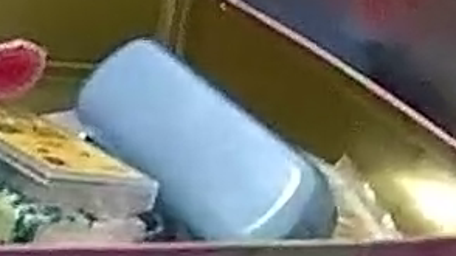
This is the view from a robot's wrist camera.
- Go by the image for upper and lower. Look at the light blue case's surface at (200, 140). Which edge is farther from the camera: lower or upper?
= upper
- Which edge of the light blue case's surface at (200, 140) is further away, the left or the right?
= left
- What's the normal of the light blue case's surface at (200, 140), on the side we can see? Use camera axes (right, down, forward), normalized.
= x=-0.43, y=-0.58, z=-0.69
